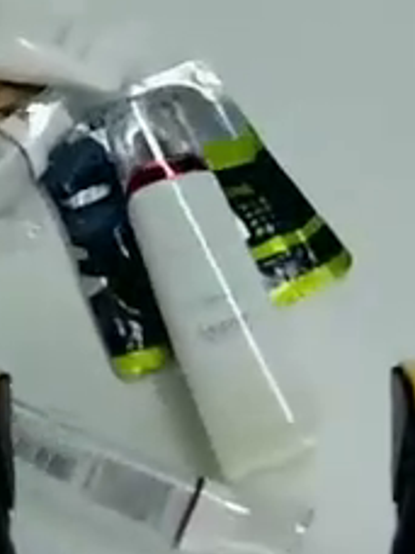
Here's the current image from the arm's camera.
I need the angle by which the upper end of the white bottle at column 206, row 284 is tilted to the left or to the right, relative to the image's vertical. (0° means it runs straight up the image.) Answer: left by 20°
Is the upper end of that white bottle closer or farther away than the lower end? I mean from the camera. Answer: farther away
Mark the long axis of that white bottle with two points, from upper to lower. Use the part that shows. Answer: column 140, row 98 and column 276, row 466
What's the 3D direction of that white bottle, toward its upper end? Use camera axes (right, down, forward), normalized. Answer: (-0.32, -0.87, 0.38)
